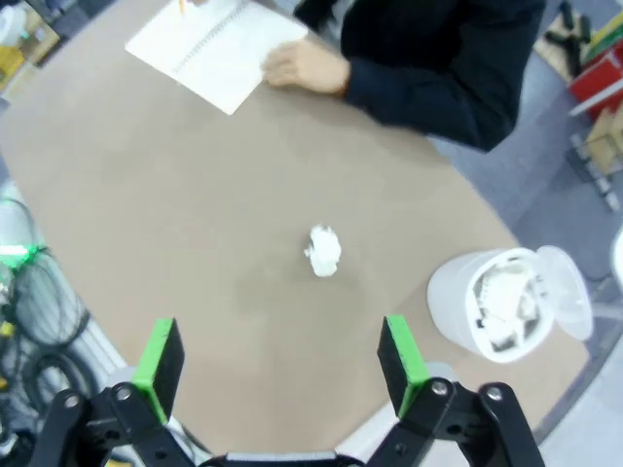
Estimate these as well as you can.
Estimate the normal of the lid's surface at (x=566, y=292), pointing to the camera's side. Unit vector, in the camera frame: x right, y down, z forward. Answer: x=-0.92, y=0.31, z=0.23
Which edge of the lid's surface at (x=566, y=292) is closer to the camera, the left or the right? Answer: Right
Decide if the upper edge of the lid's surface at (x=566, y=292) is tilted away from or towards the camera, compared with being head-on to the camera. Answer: Towards
